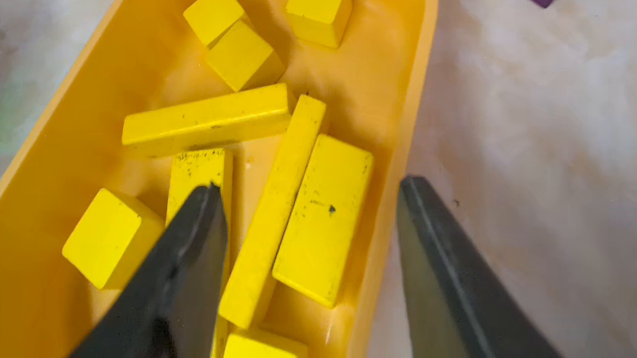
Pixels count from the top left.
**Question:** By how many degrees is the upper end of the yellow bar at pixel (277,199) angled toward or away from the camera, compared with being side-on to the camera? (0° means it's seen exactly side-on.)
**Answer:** 3 deg away

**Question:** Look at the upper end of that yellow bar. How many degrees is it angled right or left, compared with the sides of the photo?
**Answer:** 19 deg right

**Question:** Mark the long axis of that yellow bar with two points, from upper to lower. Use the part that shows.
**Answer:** (312,97) and (234,324)

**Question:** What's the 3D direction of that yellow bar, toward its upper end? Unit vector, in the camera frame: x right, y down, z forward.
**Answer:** x=0.34, y=-0.93, z=0.12

